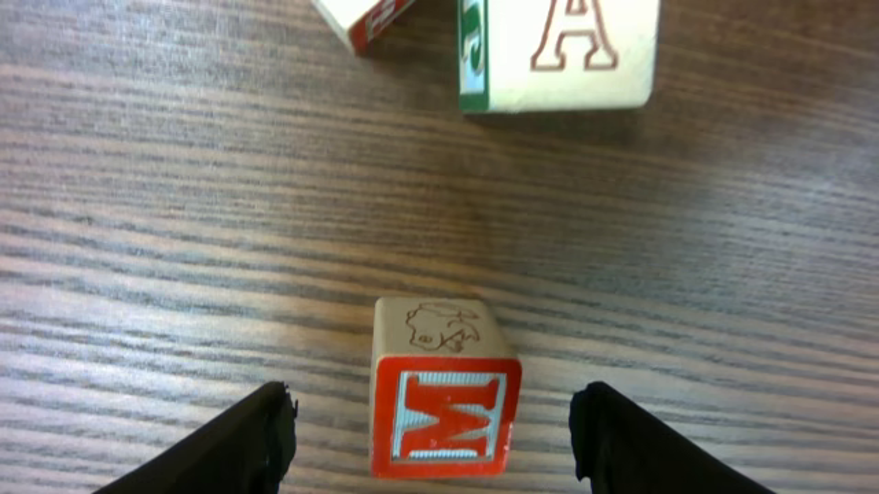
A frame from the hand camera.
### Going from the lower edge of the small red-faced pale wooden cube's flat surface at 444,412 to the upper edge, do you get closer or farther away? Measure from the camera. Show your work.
Normal (right, down, forward): [0.10, 0.28, -0.95]
Result: closer

